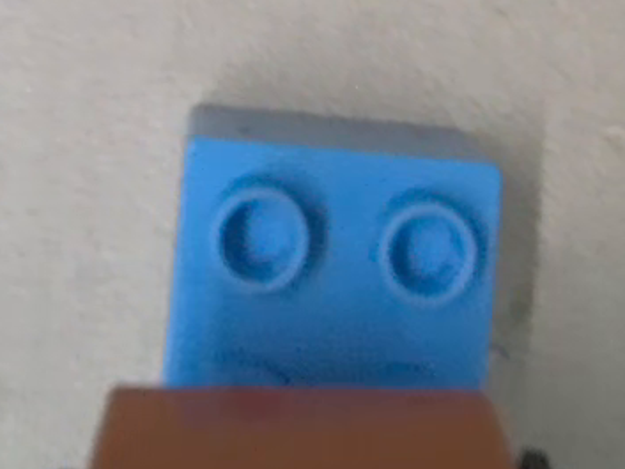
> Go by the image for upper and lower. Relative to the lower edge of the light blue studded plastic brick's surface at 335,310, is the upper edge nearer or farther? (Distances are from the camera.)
Nearer.
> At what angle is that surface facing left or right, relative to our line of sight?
Right by 5 degrees.
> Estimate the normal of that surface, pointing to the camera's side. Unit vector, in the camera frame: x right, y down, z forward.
[0.07, 0.20, -0.98]
